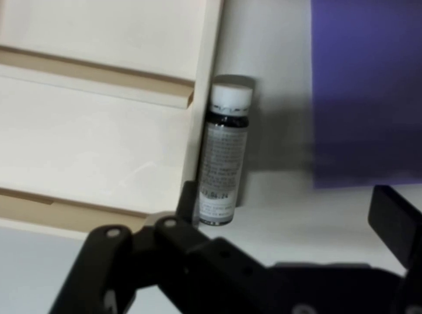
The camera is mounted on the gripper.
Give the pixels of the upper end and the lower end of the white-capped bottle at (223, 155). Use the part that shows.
(231, 84) and (215, 225)
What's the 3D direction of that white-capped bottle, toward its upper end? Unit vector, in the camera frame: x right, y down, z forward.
[0.10, -0.95, -0.29]
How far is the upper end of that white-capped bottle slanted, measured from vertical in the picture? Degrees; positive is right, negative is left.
7
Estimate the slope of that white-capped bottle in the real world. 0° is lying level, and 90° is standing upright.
2 deg
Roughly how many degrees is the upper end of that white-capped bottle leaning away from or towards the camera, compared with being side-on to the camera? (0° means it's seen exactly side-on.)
towards the camera by 17 deg
